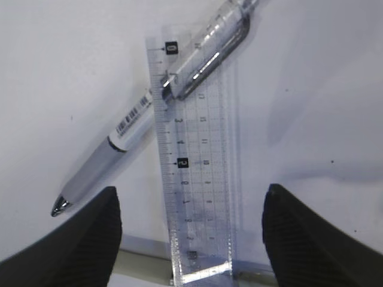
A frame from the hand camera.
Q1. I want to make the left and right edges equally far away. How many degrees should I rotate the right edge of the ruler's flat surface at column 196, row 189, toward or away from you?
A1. Turn it toward me by 1 degree

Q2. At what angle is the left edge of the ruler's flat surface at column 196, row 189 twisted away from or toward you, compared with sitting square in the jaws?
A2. Away by 1 degree

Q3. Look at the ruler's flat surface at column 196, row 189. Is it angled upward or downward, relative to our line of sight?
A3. Down

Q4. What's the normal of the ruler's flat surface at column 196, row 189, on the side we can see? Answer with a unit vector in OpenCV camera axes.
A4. x=0.00, y=0.31, z=-0.95

